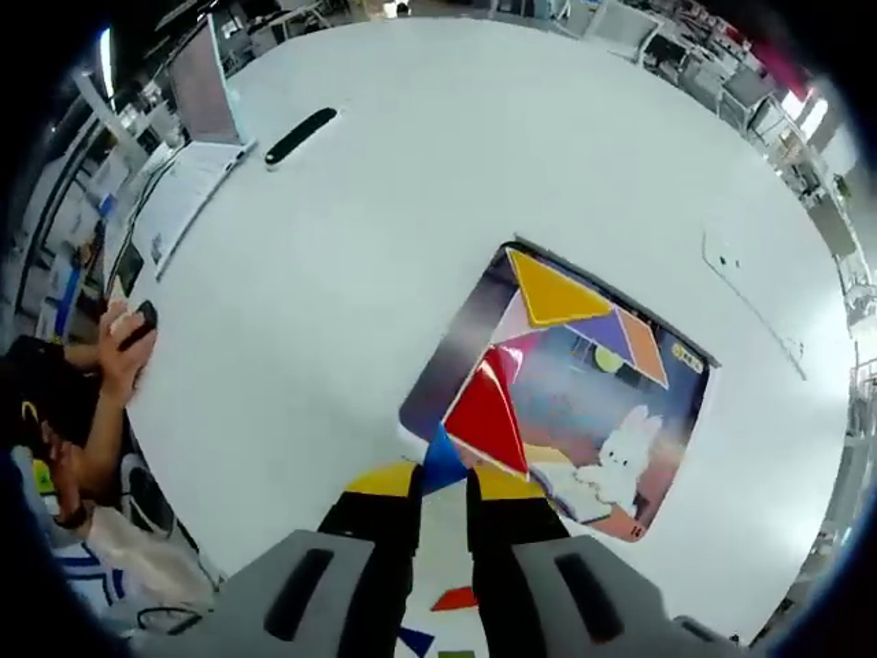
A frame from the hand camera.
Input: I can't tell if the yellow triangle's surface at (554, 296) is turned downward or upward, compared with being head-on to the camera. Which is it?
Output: upward
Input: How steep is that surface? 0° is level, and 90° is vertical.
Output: 2°
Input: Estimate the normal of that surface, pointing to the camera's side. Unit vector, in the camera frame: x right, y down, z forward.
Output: (-0.14, -0.29, -0.95)
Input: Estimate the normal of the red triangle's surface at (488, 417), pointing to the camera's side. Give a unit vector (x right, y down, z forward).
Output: (-0.13, -0.30, -0.94)
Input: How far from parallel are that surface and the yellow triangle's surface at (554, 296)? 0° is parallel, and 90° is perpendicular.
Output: 1°
